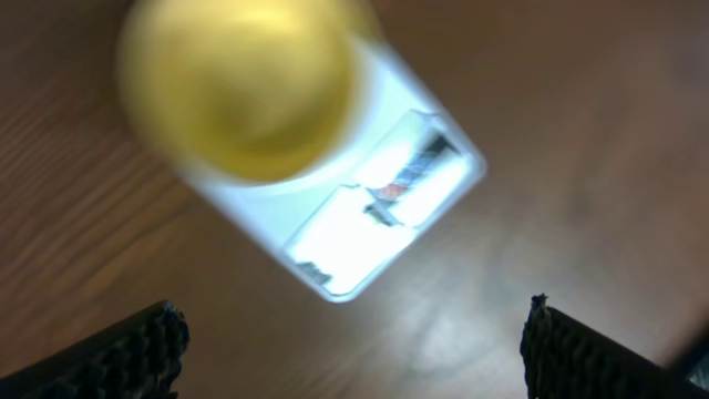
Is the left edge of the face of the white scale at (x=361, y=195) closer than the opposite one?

yep

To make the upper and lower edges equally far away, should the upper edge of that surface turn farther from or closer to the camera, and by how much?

turn it farther from the camera by 9 degrees

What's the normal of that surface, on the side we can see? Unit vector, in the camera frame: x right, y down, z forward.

[0.13, 0.16, -0.98]

